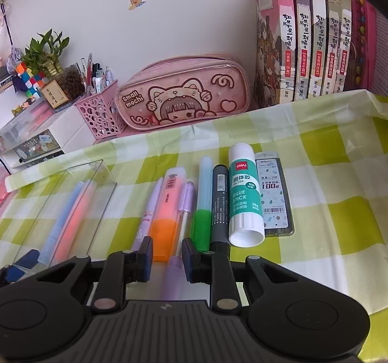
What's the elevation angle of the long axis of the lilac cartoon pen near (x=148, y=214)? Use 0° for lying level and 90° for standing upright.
3 degrees
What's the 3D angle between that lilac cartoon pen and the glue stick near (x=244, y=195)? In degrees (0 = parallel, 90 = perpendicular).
5 degrees
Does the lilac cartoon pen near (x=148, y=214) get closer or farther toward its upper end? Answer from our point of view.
farther
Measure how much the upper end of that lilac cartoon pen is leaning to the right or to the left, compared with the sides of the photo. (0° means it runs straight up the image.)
19 degrees to the right
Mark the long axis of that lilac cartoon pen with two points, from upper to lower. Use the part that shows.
(x=161, y=177) and (x=135, y=251)
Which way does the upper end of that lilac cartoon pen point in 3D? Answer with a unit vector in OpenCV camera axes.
x=0.12, y=-0.66, z=0.74
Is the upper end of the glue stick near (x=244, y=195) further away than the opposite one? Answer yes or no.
yes
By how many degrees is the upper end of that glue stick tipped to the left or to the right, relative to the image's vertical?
3 degrees to the left
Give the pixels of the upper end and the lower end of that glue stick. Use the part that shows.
(x=240, y=143) and (x=245, y=247)
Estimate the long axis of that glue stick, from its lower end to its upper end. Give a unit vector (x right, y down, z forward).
x=0.11, y=-0.72, z=0.68
